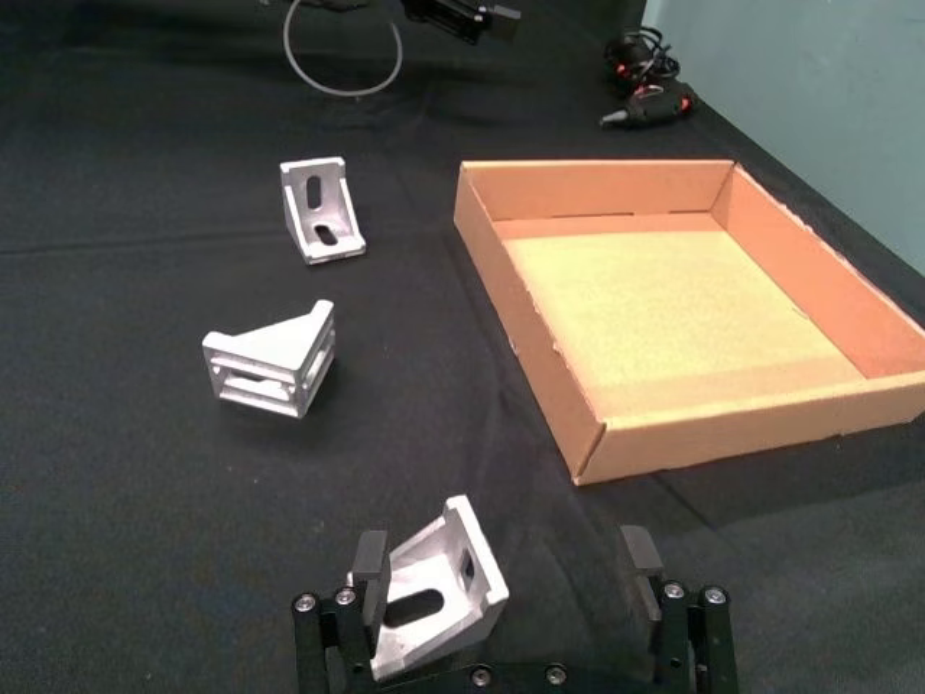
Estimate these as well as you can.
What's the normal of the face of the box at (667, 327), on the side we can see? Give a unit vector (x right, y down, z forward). x=0.14, y=-0.67, z=-0.73
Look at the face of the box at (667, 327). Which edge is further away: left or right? right
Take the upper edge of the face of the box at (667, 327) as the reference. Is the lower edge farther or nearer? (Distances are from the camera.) nearer
